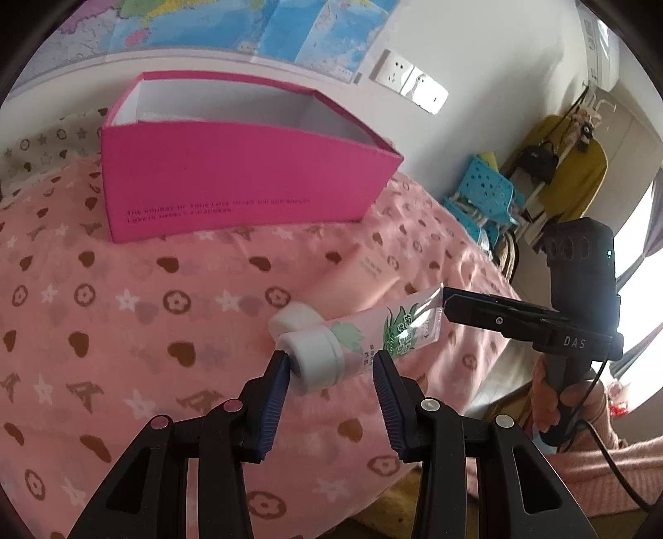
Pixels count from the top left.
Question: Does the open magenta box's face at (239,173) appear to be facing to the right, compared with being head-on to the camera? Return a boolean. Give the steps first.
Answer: Normal (right, down, forward): [0.46, 0.78, -0.43]
Result: true

